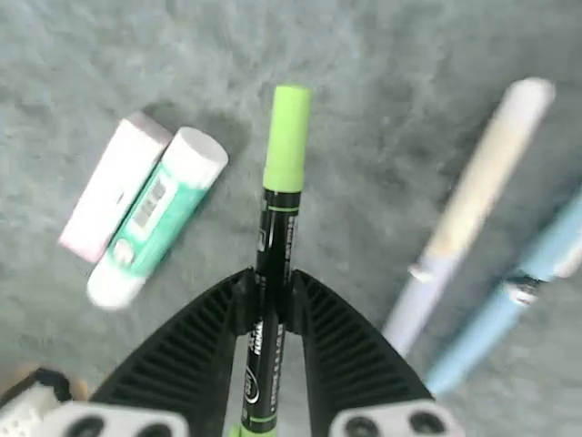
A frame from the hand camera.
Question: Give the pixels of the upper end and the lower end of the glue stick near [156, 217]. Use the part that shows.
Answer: [205, 133] and [103, 307]

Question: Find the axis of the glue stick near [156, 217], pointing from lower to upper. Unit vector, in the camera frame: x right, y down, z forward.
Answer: [0.55, -0.74, -0.38]

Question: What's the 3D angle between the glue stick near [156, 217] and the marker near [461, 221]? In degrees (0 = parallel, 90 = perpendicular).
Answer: 17 degrees

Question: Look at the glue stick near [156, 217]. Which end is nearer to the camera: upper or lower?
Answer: upper

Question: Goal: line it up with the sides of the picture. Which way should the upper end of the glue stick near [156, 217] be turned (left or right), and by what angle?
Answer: turn it 30 degrees left

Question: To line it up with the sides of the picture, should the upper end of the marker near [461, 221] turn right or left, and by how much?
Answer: turn it 28 degrees left

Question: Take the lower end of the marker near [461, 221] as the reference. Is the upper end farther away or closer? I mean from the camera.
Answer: closer

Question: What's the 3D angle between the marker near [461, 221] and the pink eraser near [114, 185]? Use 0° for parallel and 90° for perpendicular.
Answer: 19 degrees

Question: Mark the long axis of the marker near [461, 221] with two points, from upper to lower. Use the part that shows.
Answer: [538, 78] and [392, 349]

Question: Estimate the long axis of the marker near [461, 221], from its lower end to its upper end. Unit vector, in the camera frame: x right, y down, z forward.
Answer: [0.29, -0.86, -0.42]

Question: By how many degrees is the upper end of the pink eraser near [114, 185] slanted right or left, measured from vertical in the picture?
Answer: 30 degrees right

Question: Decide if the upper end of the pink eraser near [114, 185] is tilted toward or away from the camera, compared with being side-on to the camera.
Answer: toward

